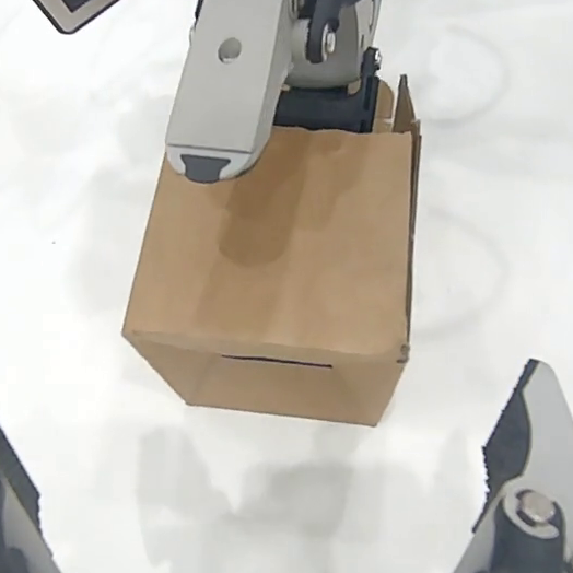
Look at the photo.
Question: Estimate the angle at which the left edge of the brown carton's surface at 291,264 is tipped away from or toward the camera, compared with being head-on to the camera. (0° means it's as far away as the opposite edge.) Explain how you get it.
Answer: Normal (right, down, forward): (-0.09, -0.44, -0.89)
Result: 5 degrees away from the camera

